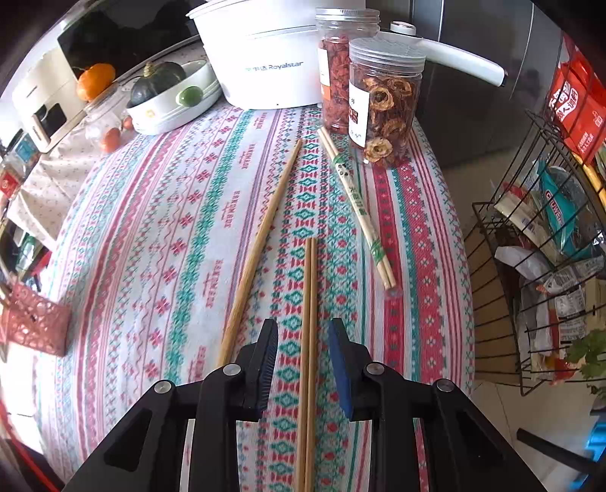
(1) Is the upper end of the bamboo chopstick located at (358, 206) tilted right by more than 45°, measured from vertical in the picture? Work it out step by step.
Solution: Ends: upper (319, 127); lower (391, 288)
Result: No.
